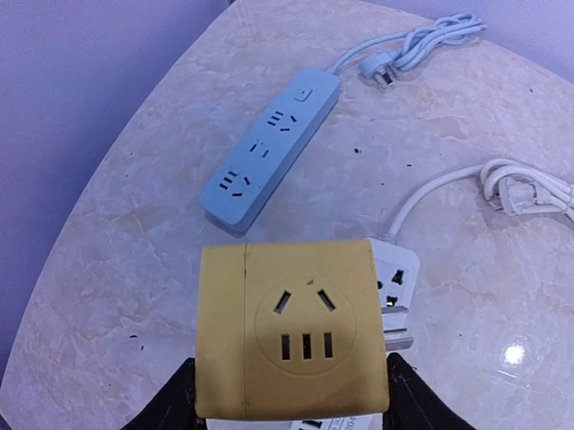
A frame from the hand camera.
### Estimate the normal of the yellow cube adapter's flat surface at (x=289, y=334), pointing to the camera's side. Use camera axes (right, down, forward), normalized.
(-0.02, -0.50, -0.87)

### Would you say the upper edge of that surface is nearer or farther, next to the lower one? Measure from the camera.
Farther

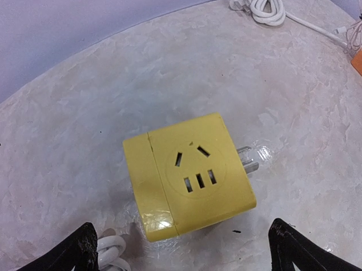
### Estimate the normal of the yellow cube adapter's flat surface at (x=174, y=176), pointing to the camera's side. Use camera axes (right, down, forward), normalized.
(-0.04, -0.40, -0.91)

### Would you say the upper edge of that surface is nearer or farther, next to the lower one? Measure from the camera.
Farther

